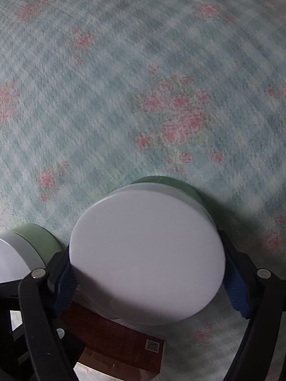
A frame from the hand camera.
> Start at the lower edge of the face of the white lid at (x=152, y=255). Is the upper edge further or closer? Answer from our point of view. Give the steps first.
Normal (right, down, forward): (-0.19, 0.15, -0.97)
Result: closer
